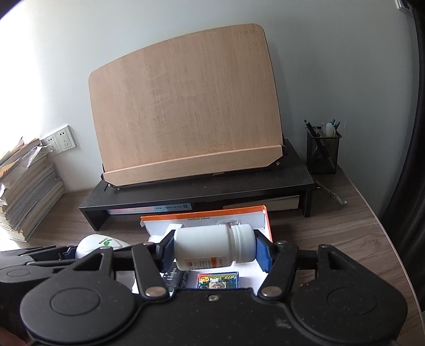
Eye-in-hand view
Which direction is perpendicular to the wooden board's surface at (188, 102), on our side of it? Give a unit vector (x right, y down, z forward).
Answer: x=-0.14, y=0.28, z=-0.95
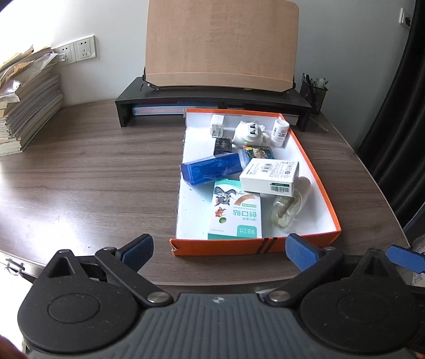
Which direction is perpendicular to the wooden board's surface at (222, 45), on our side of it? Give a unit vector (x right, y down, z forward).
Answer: x=0.03, y=0.50, z=-0.86
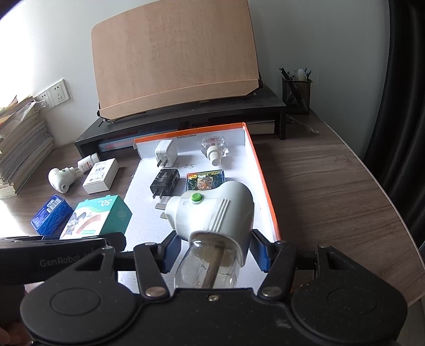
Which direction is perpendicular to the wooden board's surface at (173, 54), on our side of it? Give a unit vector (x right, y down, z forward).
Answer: x=-0.05, y=0.40, z=-0.91
